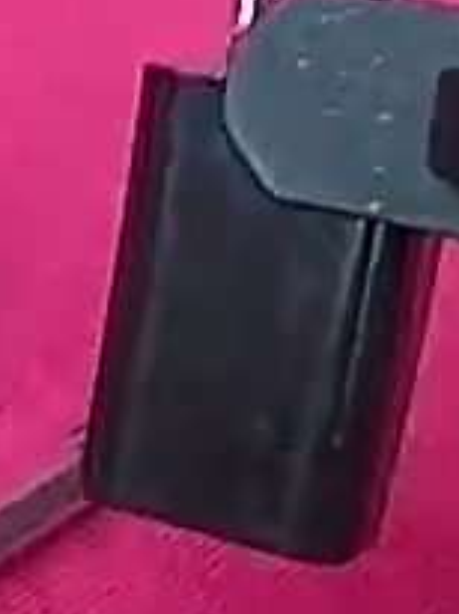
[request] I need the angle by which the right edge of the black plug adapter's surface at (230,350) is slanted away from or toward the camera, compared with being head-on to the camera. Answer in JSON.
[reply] {"direction": "toward", "degrees": 20}
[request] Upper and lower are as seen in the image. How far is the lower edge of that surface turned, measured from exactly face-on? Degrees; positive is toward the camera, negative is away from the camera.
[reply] -5
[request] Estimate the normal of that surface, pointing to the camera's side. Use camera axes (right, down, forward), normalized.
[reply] x=-0.34, y=0.07, z=-0.94
